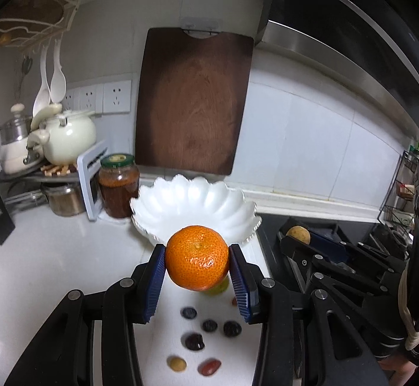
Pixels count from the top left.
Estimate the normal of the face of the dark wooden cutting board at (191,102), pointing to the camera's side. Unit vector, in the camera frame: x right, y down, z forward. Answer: [0.03, 0.46, -0.89]
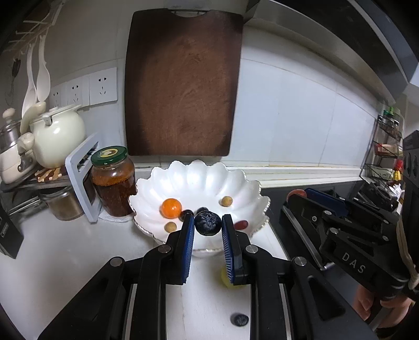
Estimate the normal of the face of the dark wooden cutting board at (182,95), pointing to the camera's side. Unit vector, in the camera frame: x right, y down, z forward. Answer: [0.14, 0.47, -0.87]
